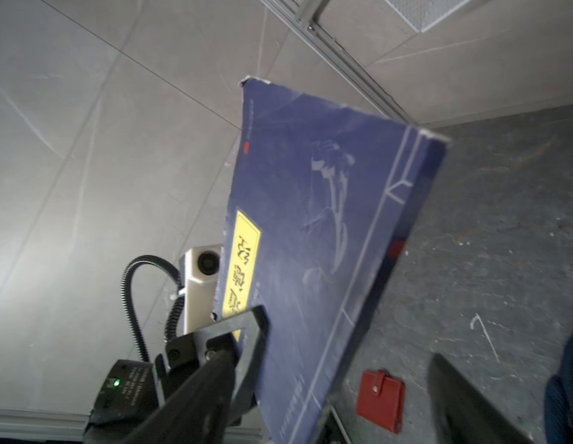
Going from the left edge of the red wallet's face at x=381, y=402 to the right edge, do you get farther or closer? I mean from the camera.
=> closer
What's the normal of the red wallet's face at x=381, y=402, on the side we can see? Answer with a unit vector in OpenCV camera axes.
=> [-0.83, -0.47, -0.31]
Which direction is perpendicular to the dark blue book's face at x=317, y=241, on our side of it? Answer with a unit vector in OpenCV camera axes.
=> [-0.86, 0.06, -0.51]
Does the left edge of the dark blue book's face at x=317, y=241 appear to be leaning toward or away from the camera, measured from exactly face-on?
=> away from the camera
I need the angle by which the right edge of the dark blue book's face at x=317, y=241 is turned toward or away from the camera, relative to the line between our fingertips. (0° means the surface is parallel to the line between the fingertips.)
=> toward the camera by 49 degrees
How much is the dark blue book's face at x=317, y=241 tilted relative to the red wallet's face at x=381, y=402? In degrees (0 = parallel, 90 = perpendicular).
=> 33 degrees
